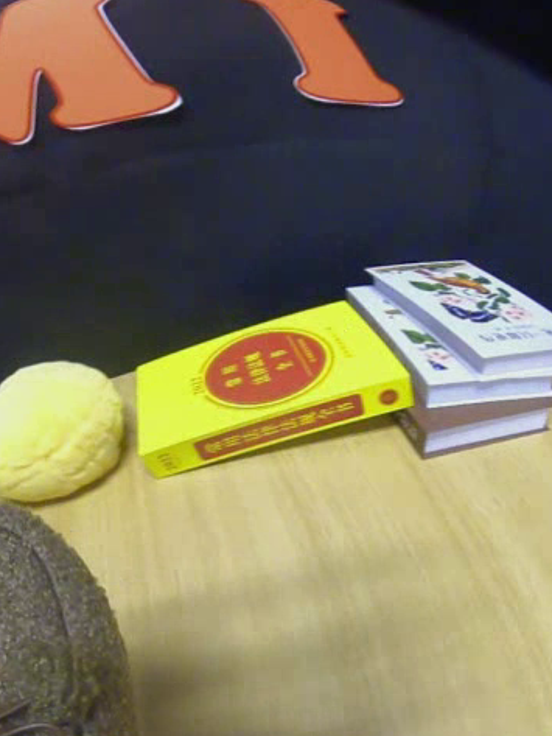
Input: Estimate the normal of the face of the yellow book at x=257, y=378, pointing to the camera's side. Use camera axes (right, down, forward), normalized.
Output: x=-0.28, y=-0.78, z=-0.56
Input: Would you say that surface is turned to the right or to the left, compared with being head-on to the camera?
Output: to the left
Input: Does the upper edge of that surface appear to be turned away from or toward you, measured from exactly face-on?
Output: away from me
